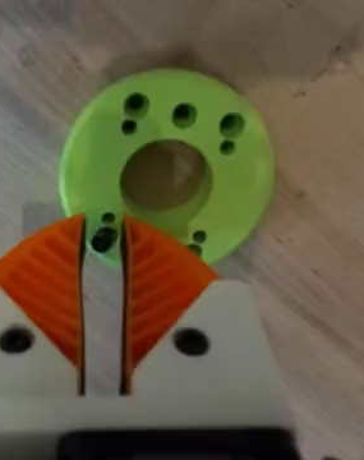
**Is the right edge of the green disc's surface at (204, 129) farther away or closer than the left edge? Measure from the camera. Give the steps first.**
Normal (right, down, forward): x=0.18, y=0.38, z=-0.91
Result: Farther away

